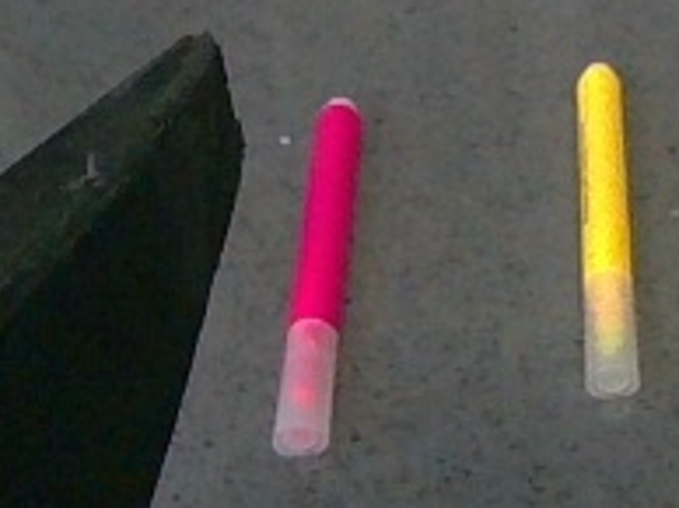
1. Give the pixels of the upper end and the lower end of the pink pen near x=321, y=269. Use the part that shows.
x=343, y=99 and x=297, y=454
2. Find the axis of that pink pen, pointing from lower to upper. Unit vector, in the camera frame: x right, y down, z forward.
(0.07, -0.76, 0.64)
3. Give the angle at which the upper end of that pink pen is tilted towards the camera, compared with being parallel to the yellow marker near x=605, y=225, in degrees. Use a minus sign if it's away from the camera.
0
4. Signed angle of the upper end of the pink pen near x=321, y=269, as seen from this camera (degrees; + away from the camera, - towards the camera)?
40
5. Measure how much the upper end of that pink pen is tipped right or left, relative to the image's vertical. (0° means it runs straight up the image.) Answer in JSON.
{"direction": "right", "degrees": 7}
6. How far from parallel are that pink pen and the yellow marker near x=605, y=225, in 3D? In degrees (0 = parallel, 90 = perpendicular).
2°
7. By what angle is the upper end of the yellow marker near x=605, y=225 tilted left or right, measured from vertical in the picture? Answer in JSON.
{"direction": "left", "degrees": 2}
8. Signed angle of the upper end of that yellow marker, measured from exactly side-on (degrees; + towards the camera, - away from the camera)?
-42
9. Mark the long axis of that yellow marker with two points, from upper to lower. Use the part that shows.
x=598, y=64 and x=612, y=397
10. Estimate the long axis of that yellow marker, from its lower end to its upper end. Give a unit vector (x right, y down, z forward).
(0.10, -0.76, 0.64)
